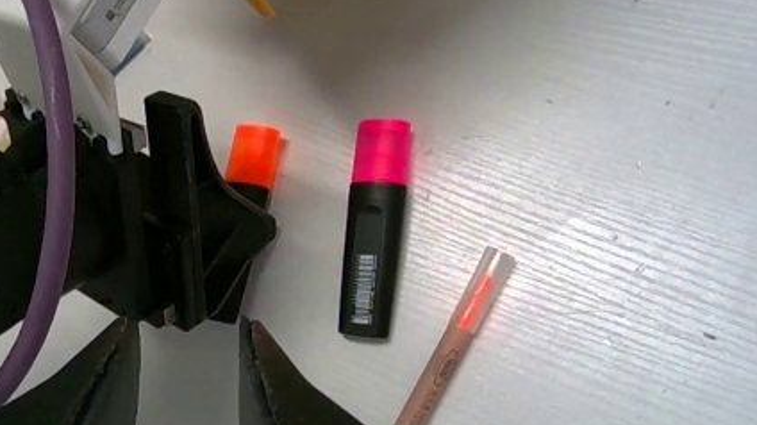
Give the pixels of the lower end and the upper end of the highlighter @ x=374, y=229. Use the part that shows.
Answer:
x=364, y=338 and x=384, y=119
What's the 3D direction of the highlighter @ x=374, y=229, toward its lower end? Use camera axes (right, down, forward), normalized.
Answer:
(-0.08, 0.98, -0.19)
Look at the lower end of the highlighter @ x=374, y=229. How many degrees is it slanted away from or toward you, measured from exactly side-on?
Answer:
toward me by 10 degrees
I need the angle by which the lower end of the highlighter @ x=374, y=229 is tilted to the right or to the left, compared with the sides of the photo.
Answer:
to the left by 5 degrees
